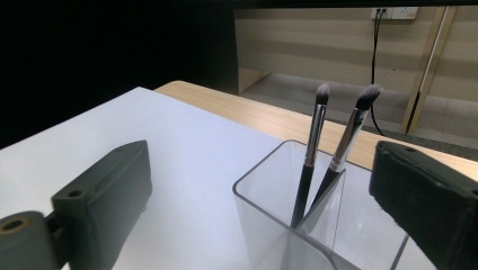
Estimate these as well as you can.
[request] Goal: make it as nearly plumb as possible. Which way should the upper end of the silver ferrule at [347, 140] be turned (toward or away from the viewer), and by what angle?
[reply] Turn it toward the viewer by 15°.
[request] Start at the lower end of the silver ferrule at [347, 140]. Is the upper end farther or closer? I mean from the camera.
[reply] Closer.
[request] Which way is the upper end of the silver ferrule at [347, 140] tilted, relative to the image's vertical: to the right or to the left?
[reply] Right.
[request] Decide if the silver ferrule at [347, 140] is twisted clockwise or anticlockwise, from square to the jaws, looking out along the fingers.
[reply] Clockwise.
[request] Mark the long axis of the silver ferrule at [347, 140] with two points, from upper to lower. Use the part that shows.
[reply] [362, 108] and [333, 170]
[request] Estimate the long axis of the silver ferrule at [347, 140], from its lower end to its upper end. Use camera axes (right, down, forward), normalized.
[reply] x=0.19, y=-0.87, z=-0.45
